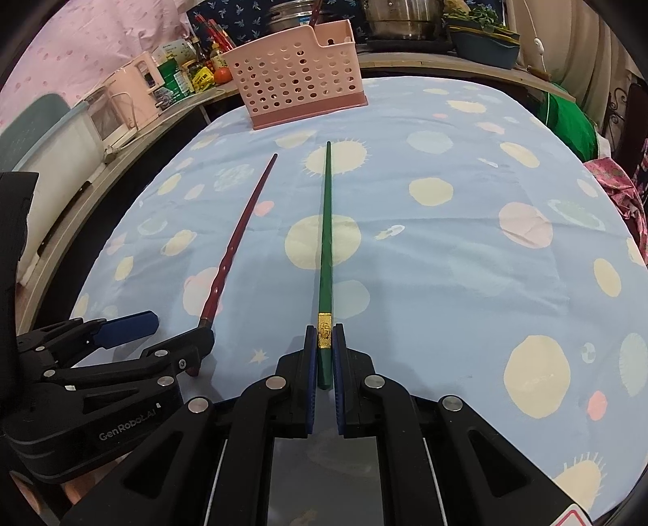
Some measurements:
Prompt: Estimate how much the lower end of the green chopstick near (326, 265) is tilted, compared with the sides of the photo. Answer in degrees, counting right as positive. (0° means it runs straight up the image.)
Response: -1

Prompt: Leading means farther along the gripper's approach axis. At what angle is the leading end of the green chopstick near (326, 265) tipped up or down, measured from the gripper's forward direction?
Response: 39° up

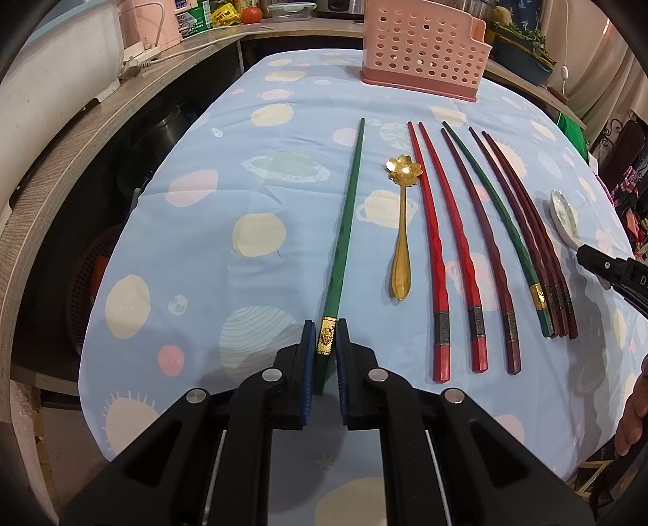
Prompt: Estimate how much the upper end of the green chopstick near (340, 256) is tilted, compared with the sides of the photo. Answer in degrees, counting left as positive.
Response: -10

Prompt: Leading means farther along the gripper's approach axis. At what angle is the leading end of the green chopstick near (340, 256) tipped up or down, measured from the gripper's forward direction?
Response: 47° up

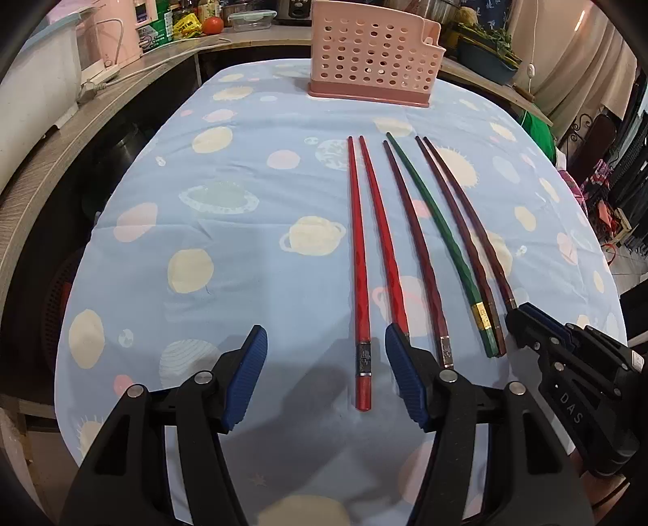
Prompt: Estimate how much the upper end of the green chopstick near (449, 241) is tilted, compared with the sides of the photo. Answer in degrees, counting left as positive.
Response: 25

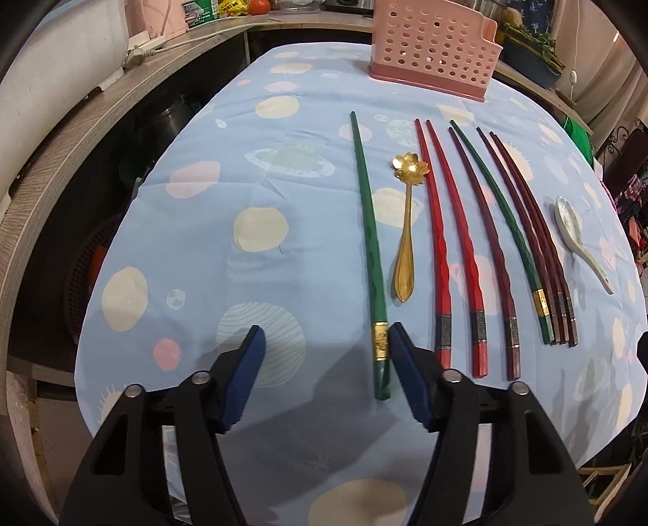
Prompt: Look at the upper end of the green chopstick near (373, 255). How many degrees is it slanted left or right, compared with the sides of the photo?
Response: 6° left

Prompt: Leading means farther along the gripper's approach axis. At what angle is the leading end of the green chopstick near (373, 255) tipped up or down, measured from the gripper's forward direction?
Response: 49° up

